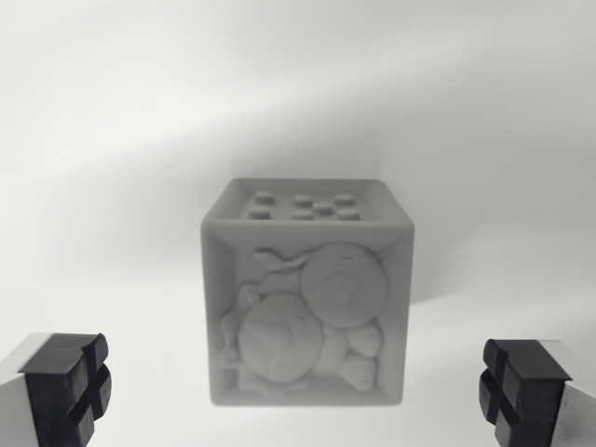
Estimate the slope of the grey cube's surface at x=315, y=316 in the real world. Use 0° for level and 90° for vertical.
3°

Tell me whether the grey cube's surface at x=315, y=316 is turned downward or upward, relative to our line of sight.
down

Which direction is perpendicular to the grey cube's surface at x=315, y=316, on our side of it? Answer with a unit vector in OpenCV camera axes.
x=-0.02, y=0.25, z=-0.97

